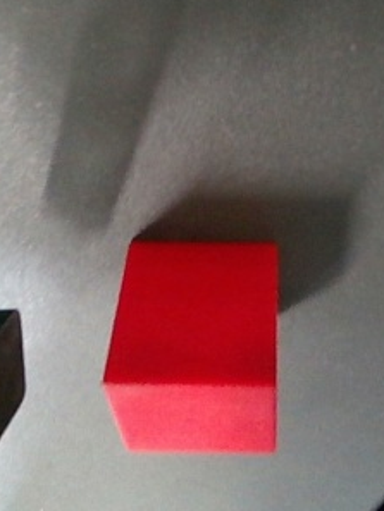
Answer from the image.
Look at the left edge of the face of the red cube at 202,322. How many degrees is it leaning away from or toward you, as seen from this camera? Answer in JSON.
{"direction": "away", "degrees": 6}
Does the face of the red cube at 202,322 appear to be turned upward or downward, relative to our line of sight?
Up.
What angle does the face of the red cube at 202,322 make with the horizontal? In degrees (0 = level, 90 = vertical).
86°.
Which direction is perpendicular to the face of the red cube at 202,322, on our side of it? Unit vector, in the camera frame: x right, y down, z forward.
(-0.09, -0.63, -0.77)
